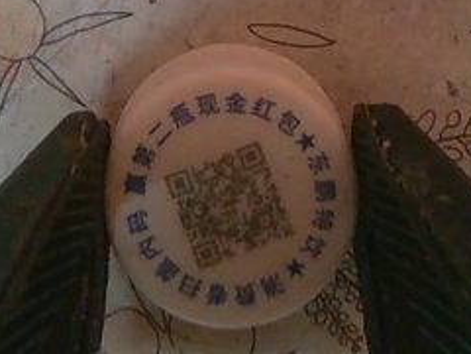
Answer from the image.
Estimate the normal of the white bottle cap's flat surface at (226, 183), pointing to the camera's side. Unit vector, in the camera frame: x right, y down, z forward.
[0.02, 0.33, -0.94]
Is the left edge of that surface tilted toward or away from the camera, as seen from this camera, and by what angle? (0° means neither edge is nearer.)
0 deg
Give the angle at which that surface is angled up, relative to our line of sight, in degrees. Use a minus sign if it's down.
-20
